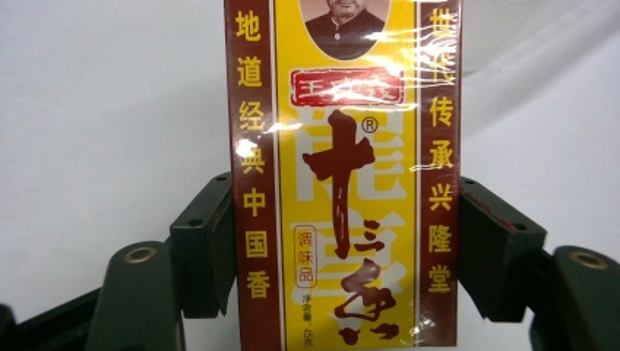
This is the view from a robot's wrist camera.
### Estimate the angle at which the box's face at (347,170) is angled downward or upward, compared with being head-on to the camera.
4° downward

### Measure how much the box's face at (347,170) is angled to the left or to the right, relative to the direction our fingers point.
3° to the left

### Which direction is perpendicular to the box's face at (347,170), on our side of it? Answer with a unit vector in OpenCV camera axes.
[-0.05, 0.09, -0.99]

